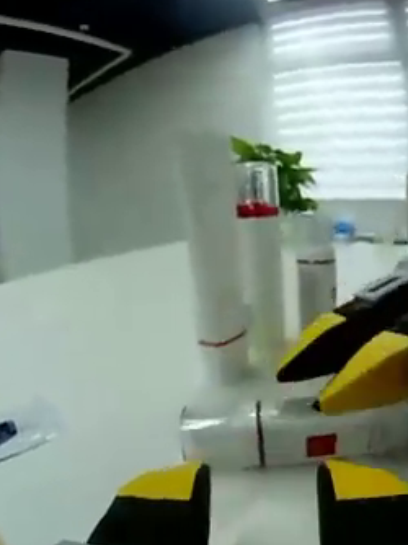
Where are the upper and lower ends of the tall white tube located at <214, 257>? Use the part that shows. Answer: <202, 131> and <229, 384>
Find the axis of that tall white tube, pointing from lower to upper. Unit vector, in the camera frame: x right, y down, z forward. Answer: x=-0.12, y=-0.98, z=-0.17
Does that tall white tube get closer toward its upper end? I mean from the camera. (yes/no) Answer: yes
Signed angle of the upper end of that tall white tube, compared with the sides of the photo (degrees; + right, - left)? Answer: -6
